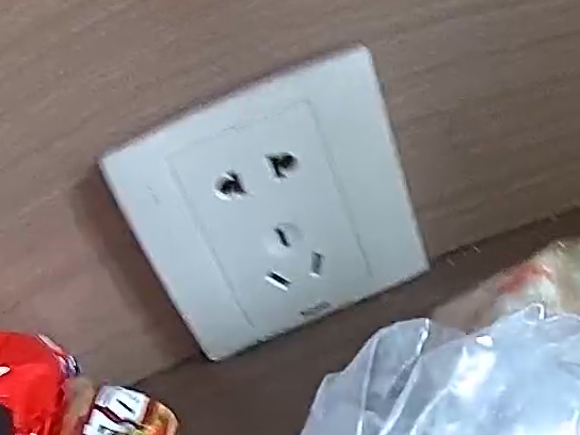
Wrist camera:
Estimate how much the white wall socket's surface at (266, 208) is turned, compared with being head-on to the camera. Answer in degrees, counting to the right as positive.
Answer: 4
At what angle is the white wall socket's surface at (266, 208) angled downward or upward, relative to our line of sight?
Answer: Downward by 25 degrees.
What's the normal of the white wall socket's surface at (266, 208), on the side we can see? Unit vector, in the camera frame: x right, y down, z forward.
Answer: [0.10, 0.44, -0.89]
